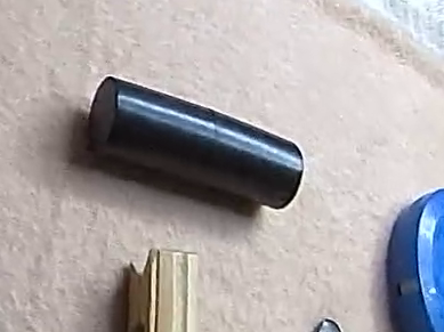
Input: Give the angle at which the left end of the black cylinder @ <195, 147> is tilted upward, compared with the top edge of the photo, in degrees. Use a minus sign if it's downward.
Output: 20
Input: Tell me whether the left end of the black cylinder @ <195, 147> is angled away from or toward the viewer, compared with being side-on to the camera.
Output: Toward the viewer
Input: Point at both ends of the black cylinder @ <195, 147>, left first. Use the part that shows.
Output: <89, 110> and <299, 188>
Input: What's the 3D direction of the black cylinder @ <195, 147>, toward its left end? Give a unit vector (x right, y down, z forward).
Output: (-0.83, -0.27, -0.49)
